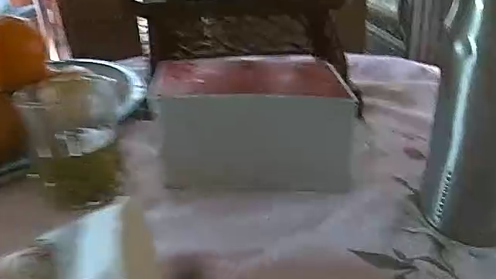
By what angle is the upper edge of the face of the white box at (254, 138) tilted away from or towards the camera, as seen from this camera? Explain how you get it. Normal (right, down, forward): (0.06, 0.30, -0.95)
Result: towards by 17°
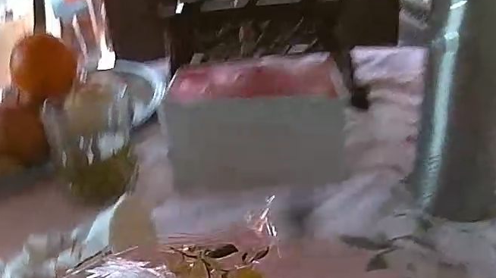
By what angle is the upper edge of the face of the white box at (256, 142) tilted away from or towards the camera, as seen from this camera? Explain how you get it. Normal (right, down, forward): (-0.02, 0.30, -0.95)
Result: towards by 18°
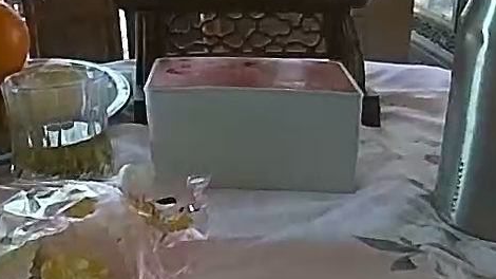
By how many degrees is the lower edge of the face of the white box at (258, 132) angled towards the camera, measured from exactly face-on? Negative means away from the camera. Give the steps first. Normal (right, down, forward): (0.06, 0.23, -0.97)
Result: -13
